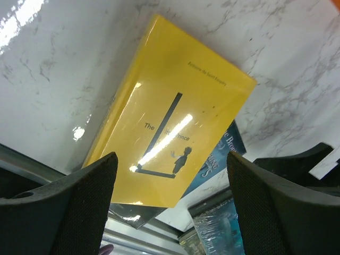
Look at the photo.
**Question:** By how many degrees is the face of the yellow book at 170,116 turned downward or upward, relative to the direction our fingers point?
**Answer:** Upward by 19 degrees.

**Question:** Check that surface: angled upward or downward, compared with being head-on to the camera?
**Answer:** Downward.

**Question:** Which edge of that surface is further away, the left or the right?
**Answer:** The right edge.

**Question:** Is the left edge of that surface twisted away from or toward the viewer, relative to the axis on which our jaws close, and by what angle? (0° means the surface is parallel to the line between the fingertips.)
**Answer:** Toward the viewer by 22 degrees.

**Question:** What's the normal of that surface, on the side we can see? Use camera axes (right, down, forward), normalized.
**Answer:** [0.36, 0.48, -0.80]

